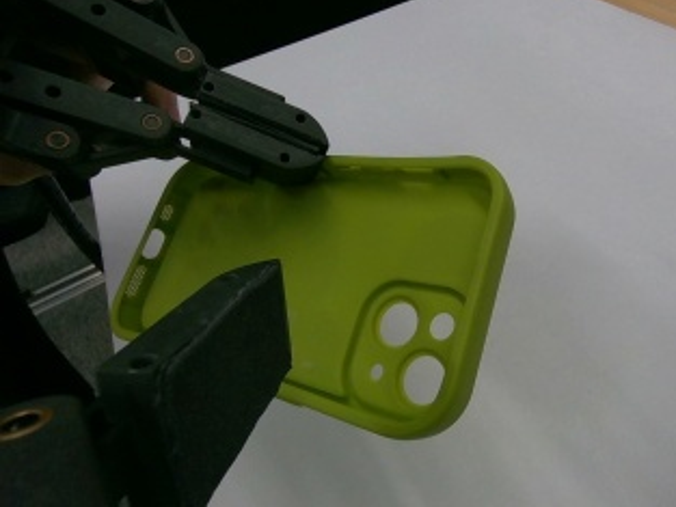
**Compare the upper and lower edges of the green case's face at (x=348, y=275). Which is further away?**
Upper.

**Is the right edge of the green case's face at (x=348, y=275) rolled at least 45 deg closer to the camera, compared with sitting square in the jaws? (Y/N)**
N

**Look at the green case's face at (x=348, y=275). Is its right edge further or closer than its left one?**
Closer.

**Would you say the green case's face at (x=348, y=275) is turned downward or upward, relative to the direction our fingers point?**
Up.

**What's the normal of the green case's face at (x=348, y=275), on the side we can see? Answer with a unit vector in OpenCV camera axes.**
[-0.62, -0.30, -0.73]

